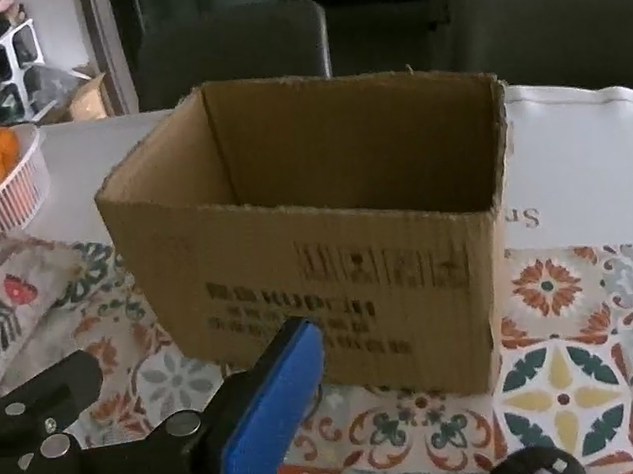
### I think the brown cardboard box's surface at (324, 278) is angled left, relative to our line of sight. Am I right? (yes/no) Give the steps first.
Normal (right, down, forward): [-0.31, 0.68, -0.66]
Result: Yes

